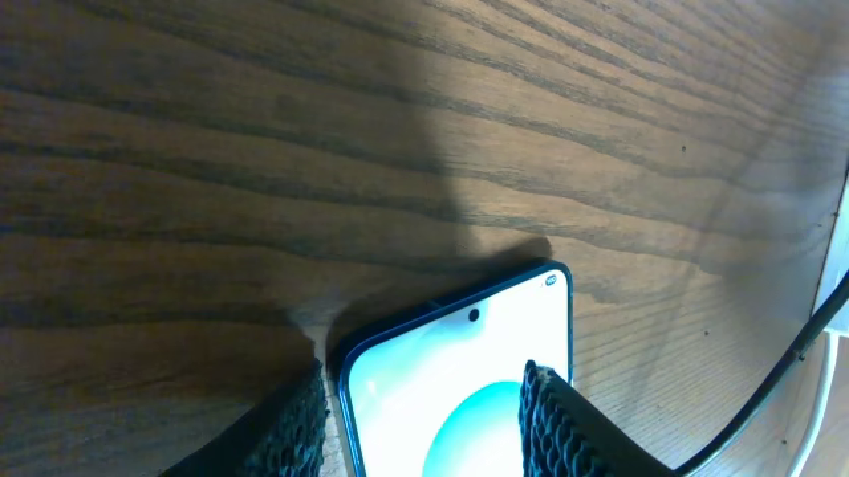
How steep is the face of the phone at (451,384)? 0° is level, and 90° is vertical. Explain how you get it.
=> Normal (right, down, forward): [0.53, 0.19, -0.83]
Up: [0.57, 0.19, -0.80]
Result: 3 degrees.
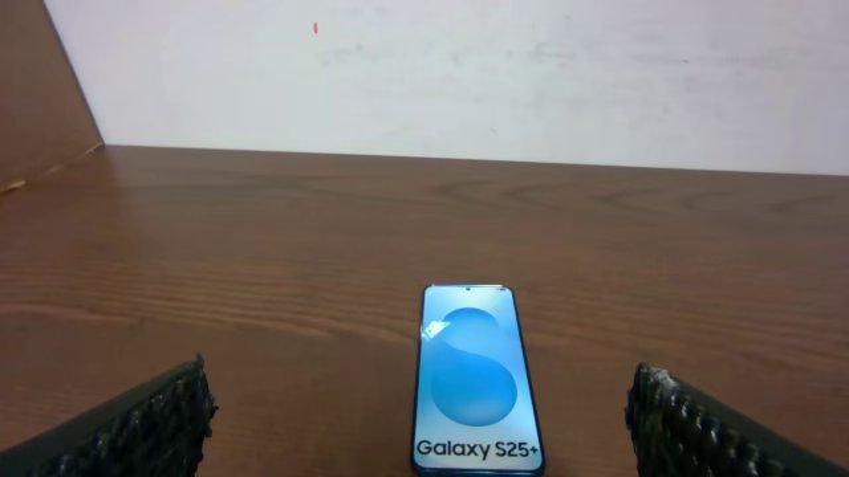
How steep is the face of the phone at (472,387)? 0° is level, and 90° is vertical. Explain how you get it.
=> Normal (right, down, forward): [-0.02, -0.84, -0.55]
Up: [0.00, -0.83, -0.55]
Result: 1 degree.
